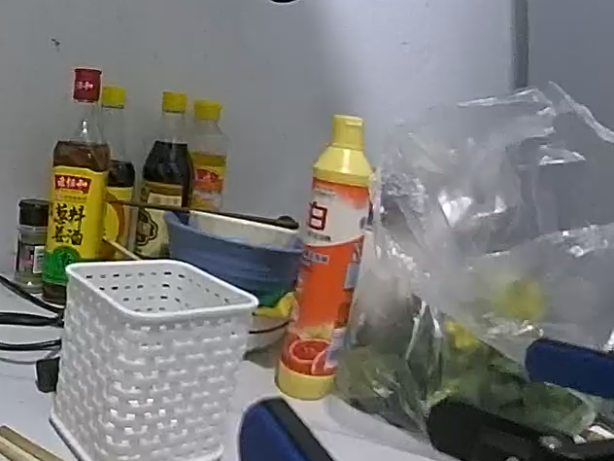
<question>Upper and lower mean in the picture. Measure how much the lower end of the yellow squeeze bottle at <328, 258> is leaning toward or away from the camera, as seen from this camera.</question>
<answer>away from the camera by 11°</answer>
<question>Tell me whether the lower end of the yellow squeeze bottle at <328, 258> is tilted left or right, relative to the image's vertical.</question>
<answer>left</answer>
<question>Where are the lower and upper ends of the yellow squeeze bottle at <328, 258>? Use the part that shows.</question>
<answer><295, 398> and <349, 115></answer>
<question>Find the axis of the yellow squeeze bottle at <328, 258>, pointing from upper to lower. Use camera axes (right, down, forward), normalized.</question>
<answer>(-0.18, 0.97, 0.14)</answer>
